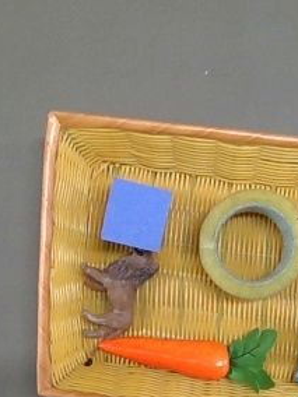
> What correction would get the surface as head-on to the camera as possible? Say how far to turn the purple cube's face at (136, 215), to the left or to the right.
turn it to the right by 6°
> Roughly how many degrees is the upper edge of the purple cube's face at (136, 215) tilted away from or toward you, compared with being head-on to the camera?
away from me by 6°
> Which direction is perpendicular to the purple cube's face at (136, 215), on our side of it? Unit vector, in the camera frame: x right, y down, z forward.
(-0.09, -0.14, -0.99)
